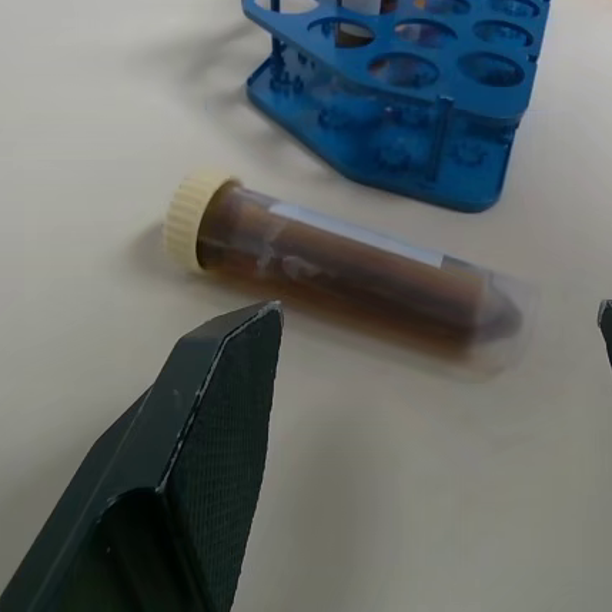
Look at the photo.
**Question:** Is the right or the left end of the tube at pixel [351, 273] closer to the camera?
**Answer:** Right.

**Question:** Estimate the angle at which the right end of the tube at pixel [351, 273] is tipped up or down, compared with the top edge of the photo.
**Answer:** 19° down.

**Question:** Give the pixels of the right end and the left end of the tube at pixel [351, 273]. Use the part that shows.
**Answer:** [527, 334] and [169, 209]

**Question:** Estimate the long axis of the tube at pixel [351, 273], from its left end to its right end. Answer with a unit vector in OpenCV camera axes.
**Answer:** (0.92, 0.33, -0.20)

